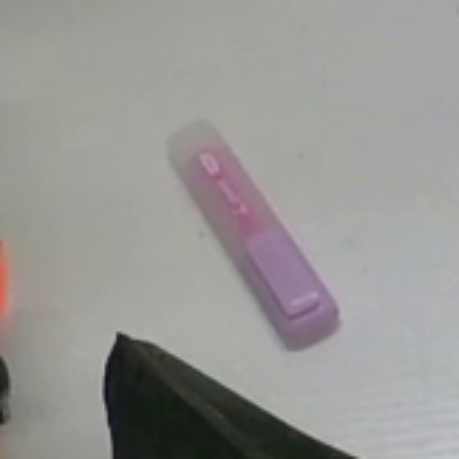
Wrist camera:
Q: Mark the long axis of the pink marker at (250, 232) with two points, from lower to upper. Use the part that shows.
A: (319, 339) and (183, 129)
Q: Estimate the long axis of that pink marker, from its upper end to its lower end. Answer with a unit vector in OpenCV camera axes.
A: x=0.41, y=0.69, z=-0.60
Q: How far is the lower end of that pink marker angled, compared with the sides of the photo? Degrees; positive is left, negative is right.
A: -33
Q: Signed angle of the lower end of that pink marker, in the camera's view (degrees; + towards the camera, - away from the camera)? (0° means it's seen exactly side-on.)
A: 37
